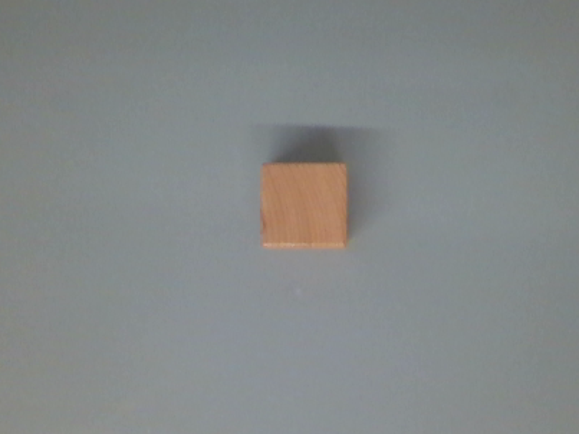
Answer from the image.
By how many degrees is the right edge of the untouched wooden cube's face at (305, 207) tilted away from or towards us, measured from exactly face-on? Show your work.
Normal (right, down, forward): x=-0.04, y=0.01, z=-1.00
Result: 1 degree towards
